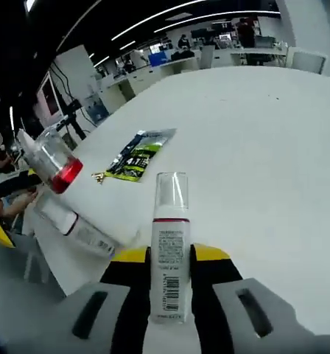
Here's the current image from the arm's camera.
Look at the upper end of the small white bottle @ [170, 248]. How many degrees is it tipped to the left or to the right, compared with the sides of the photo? 2 degrees right
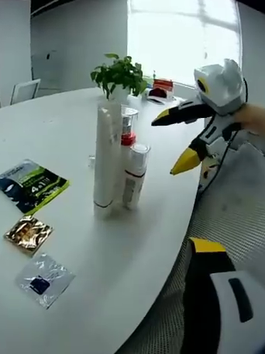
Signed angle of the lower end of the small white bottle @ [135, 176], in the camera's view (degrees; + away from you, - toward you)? 35
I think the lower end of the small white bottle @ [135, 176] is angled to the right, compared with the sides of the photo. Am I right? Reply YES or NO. NO
